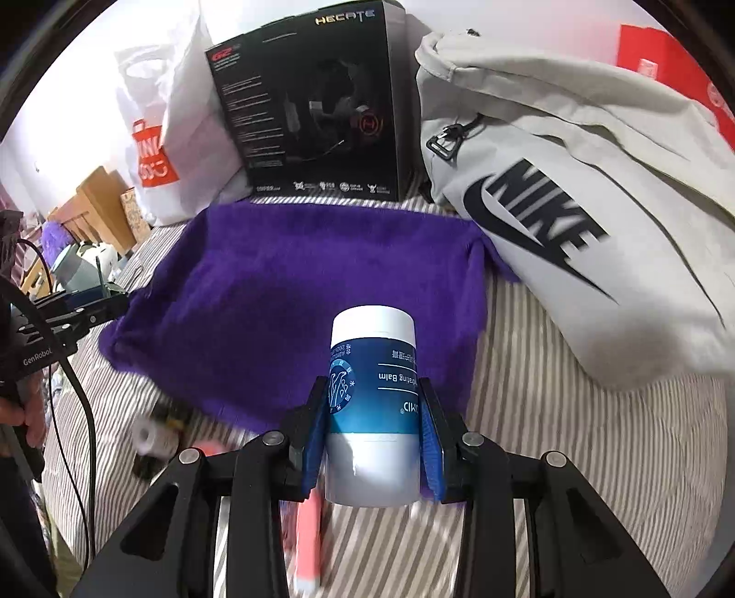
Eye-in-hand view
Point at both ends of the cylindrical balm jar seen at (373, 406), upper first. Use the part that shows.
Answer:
(374, 305) and (373, 506)
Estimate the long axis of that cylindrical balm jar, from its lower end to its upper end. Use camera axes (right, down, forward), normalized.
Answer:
(0.01, -0.85, 0.52)
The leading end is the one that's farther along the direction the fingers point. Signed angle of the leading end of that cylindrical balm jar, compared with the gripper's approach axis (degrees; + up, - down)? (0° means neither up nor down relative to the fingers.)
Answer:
47
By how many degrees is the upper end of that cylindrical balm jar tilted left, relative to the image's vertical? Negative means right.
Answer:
0
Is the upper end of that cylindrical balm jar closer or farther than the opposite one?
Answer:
Farther.
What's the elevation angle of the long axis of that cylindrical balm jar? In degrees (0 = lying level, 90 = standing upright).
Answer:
4°.
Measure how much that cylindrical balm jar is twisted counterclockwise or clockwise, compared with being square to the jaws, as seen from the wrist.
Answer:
0°.
